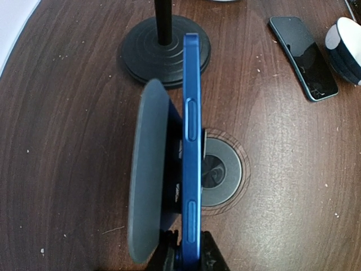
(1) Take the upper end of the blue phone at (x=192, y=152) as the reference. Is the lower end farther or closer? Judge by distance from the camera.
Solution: Closer
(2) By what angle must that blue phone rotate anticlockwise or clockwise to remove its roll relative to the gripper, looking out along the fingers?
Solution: Turn it anticlockwise by 1°
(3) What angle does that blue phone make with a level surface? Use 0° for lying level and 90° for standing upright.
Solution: 1°
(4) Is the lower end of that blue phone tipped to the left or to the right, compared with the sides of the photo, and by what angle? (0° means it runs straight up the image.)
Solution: To the left by 1°
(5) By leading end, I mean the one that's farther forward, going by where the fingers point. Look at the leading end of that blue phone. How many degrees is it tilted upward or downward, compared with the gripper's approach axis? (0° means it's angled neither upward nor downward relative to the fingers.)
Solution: Upward by 56°
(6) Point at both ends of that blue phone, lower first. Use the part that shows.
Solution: (x=190, y=270) and (x=192, y=33)
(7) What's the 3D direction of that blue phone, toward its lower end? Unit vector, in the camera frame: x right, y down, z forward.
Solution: [-0.02, 0.98, -0.20]
